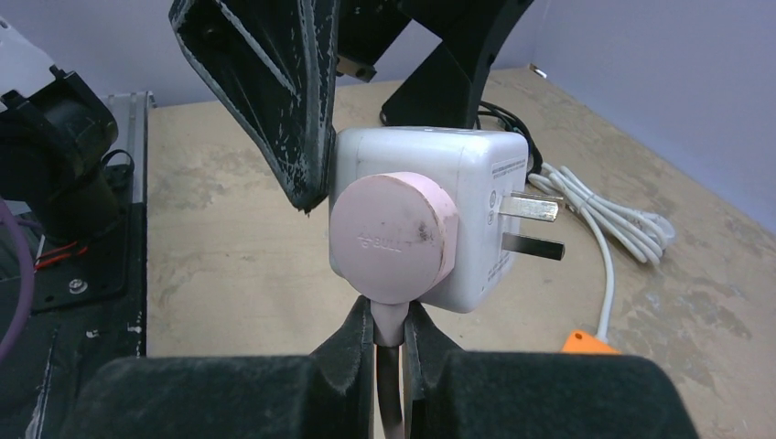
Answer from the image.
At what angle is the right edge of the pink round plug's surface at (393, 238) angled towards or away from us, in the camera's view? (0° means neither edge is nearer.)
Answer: 21 degrees towards
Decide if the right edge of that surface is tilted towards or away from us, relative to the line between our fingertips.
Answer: towards
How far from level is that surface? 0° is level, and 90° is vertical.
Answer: 59 degrees
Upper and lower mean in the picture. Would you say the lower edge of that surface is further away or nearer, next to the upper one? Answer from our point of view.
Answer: further away
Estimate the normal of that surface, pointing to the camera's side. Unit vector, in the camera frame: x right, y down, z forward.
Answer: (-0.36, 0.13, -0.92)
